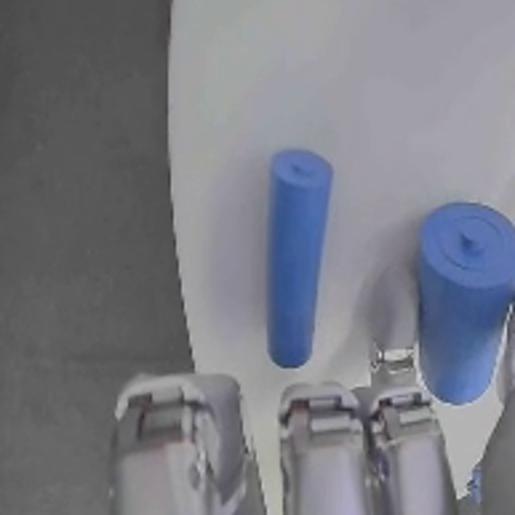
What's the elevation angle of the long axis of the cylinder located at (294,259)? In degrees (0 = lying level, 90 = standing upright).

2 deg.

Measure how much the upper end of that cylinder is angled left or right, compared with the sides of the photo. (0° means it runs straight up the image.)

Right by 5 deg.

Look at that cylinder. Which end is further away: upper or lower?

Lower.

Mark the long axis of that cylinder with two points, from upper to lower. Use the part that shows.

(306,152) and (288,366)

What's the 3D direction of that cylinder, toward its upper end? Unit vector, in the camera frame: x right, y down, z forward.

x=0.01, y=-0.78, z=-0.62

